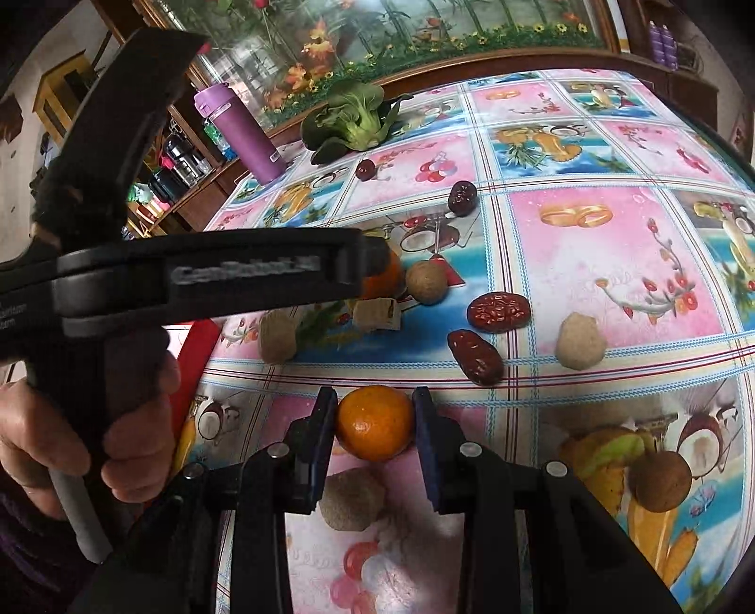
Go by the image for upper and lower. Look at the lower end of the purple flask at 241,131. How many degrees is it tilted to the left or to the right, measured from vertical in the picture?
38° to the right.

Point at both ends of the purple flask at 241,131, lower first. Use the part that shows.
277,177 and 206,86

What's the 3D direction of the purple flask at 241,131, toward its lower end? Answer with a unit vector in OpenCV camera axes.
(0.41, 0.56, 0.72)

